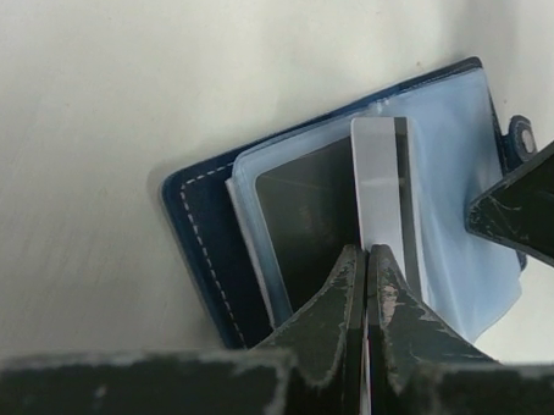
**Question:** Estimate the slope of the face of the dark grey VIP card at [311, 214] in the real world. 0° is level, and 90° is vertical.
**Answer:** 2°.

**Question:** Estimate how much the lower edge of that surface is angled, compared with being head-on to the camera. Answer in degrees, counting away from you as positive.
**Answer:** -6

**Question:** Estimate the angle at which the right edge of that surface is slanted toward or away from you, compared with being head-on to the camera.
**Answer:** Away by 42°.

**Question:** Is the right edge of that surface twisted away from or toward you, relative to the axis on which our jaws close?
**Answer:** Away.

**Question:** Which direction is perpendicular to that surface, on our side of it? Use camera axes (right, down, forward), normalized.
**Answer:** [0.62, -0.09, -0.78]

